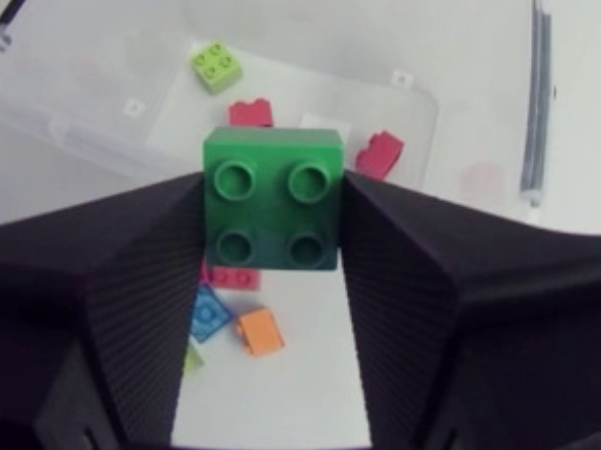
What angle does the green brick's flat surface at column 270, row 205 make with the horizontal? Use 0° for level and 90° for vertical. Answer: 34 deg.
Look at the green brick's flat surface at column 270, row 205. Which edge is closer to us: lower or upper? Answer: Upper.
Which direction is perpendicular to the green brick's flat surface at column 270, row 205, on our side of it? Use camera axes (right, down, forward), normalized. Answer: x=0.02, y=0.40, z=-0.91
